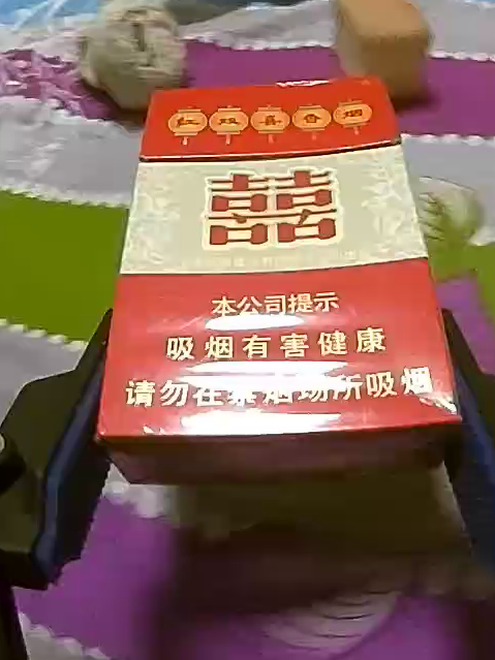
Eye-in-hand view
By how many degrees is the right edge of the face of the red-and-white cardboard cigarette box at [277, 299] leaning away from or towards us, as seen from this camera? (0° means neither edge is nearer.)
3 degrees towards

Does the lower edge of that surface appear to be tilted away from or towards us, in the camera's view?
Towards

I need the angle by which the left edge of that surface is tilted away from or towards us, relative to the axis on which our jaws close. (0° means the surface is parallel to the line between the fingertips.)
3 degrees away

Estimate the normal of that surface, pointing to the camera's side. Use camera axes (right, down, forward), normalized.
(-0.08, -0.50, -0.86)

